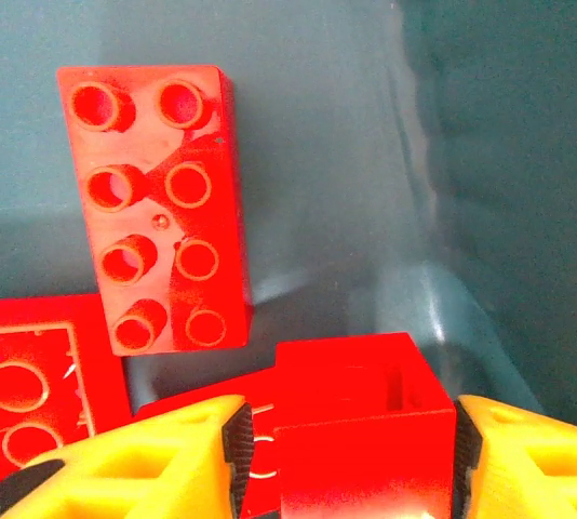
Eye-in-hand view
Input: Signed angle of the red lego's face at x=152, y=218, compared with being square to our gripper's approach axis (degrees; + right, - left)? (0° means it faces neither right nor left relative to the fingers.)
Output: 7
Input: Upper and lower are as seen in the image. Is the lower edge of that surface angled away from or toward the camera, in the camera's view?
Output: away
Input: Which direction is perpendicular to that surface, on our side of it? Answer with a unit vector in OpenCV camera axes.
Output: x=-0.02, y=0.25, z=-0.97
